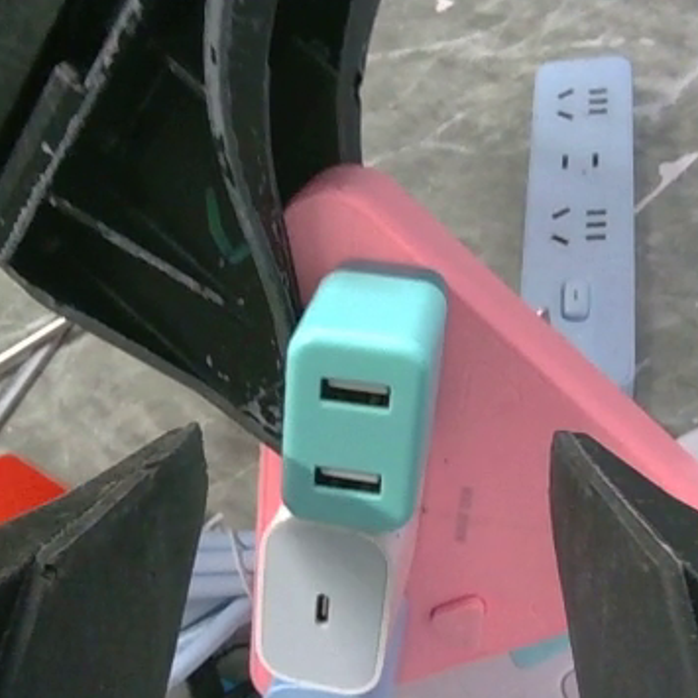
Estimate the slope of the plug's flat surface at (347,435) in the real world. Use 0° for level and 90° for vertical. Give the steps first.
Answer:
Normal (right, down, forward): x=-0.21, y=0.32, z=-0.92
Up: x=-0.30, y=-0.49, z=-0.82
Result: 48°
